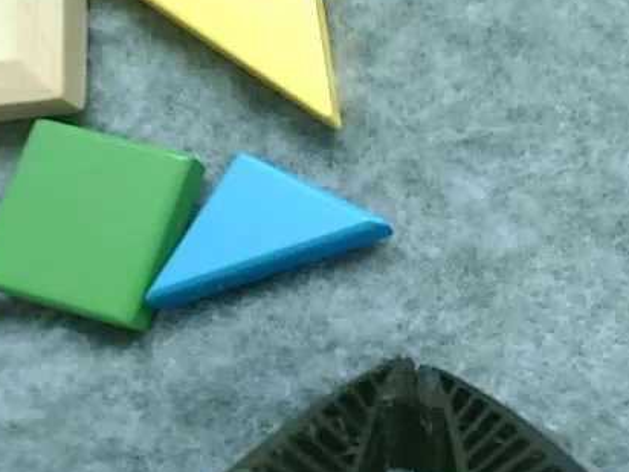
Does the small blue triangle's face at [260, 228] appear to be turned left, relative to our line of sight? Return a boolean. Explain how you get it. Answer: Normal (right, down, forward): (-0.26, -0.23, -0.94)
Result: true
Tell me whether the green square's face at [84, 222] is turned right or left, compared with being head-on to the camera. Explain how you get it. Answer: Normal (right, down, forward): (-0.23, -0.20, -0.95)
Result: left
